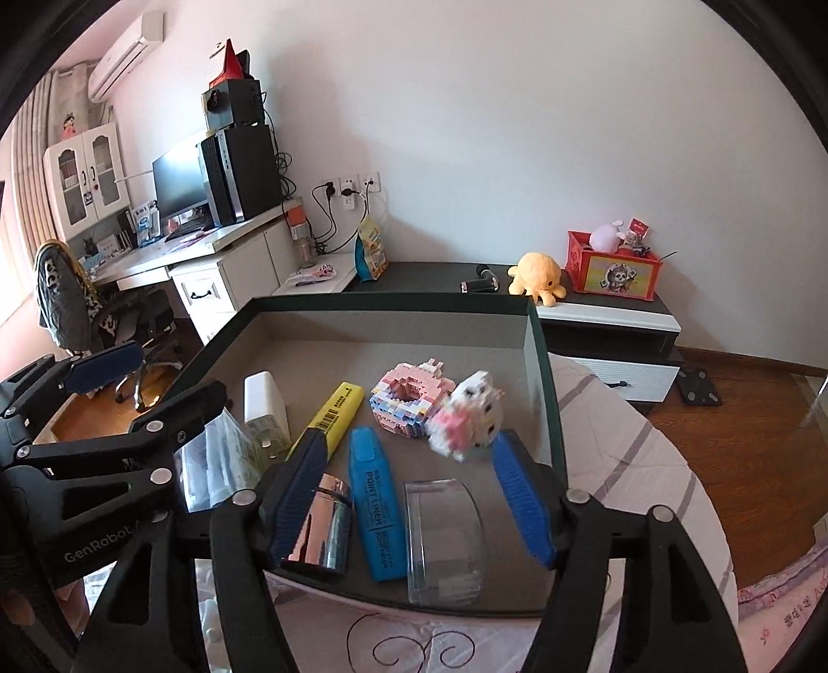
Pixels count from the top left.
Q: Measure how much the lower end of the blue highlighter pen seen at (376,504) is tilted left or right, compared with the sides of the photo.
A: 11 degrees right
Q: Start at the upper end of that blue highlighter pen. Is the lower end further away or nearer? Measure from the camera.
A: nearer
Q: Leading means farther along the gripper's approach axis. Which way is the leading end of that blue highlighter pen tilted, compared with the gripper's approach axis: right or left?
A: left
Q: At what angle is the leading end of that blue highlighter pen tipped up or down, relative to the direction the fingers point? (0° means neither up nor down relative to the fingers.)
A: 26 degrees up
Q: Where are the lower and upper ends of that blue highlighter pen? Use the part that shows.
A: (393,580) and (363,425)
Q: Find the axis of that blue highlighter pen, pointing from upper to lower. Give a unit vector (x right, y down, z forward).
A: (0.23, 0.60, -0.76)
